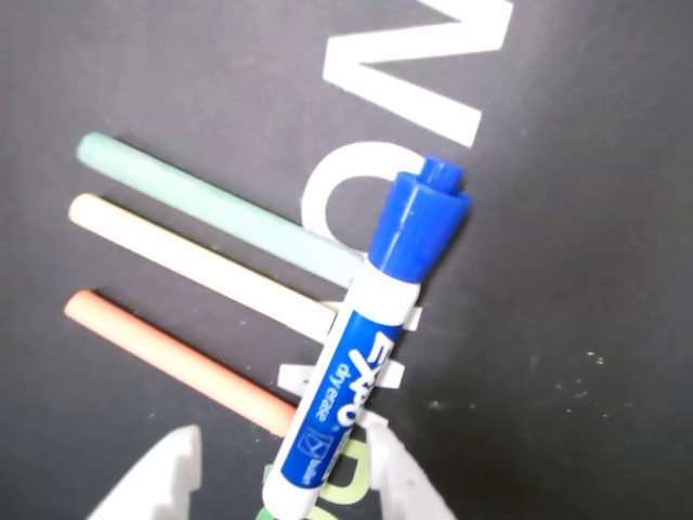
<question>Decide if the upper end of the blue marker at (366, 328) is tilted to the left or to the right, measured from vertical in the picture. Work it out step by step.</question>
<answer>Ends: upper (444, 161); lower (276, 518)
Result: Right.</answer>
